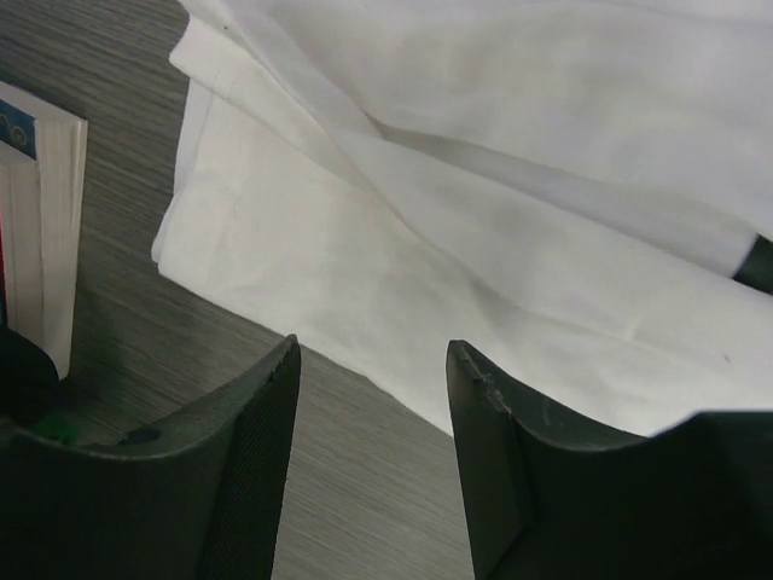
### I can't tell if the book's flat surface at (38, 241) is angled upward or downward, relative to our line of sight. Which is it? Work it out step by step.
Normal (right, down, forward): [0.90, 0.42, -0.14]
Result: downward

